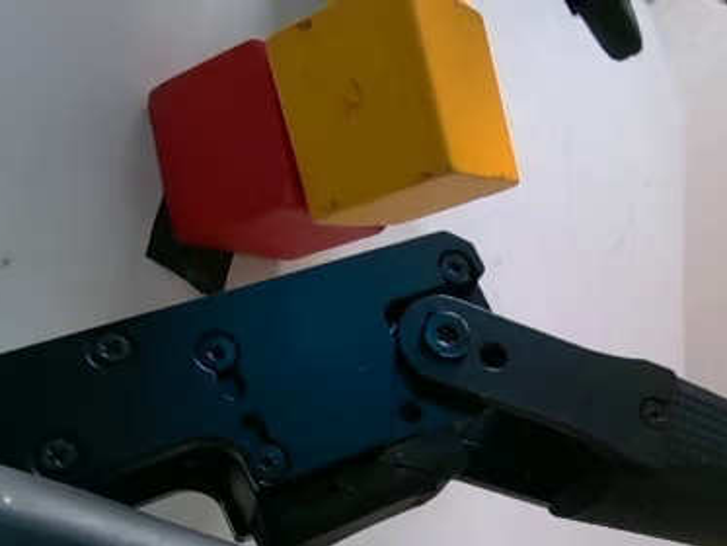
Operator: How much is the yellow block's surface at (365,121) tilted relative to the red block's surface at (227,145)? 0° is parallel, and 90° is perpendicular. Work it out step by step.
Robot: Normal (right, down, forward): [-0.59, 0.05, -0.81]
Other normal: [-0.56, -0.06, -0.82]
Result: 7°
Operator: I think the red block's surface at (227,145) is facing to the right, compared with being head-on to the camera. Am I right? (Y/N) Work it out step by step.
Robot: Normal (right, down, forward): [-0.56, -0.06, -0.82]
Result: N
